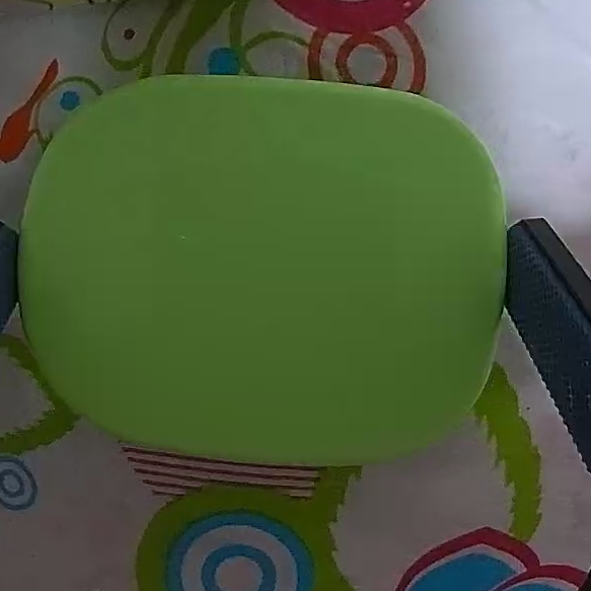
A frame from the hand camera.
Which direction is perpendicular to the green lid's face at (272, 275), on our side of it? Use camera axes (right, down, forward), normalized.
x=0.02, y=0.14, z=-0.99
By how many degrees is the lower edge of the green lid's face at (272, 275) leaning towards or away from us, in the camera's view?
away from us by 6°
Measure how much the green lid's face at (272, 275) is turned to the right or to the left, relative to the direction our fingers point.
to the left by 3°
